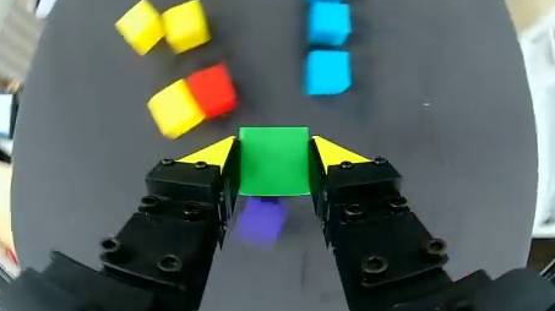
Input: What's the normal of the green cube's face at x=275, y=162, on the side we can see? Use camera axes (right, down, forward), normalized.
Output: [0.00, -0.04, -1.00]
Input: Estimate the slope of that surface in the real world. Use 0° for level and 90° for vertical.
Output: 2°.
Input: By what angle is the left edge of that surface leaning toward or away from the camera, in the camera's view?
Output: 0°.
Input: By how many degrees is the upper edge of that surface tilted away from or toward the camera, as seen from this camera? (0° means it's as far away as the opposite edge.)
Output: 1° away.
